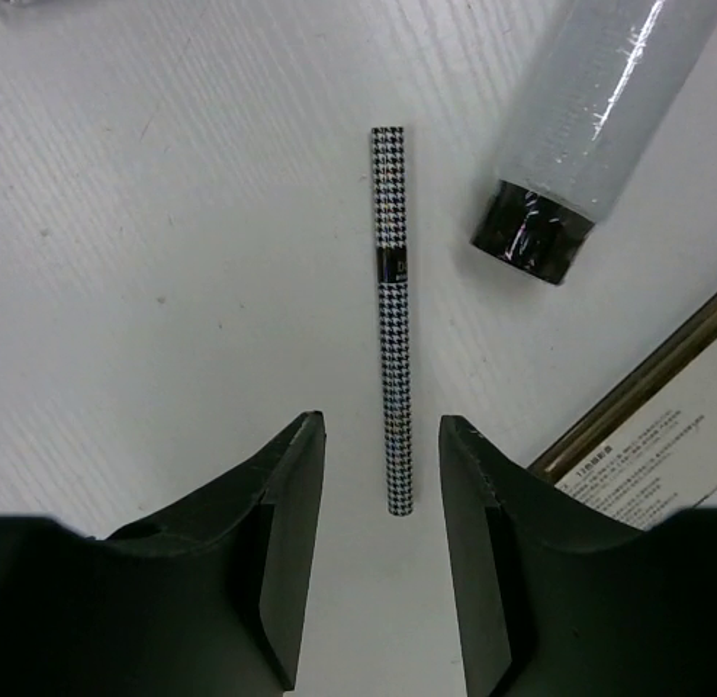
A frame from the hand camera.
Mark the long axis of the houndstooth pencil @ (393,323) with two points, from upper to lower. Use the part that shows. (386,127) and (401,514)
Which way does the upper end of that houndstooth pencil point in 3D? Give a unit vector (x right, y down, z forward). [-0.06, -0.95, -0.32]
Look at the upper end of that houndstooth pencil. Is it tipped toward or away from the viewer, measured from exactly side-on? toward
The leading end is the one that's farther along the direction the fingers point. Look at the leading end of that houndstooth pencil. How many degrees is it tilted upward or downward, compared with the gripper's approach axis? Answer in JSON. {"direction": "up", "degrees": 60}
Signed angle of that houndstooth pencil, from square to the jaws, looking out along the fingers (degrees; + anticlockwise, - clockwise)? 2
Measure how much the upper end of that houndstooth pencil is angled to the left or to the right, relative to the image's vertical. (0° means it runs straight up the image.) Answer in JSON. {"direction": "left", "degrees": 2}
